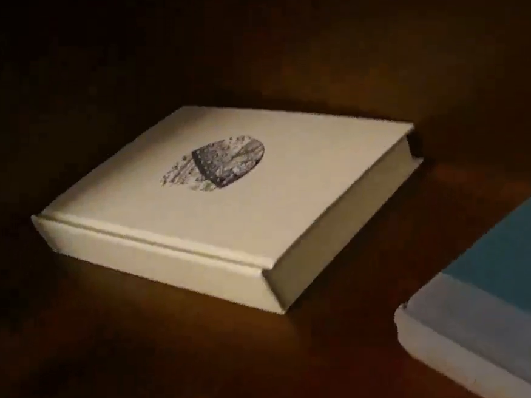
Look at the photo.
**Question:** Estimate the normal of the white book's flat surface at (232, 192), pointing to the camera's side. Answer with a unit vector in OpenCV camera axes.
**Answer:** (-0.36, -0.81, -0.47)

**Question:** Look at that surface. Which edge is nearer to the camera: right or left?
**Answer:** right

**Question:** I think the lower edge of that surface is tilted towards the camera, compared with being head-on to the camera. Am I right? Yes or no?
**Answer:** yes

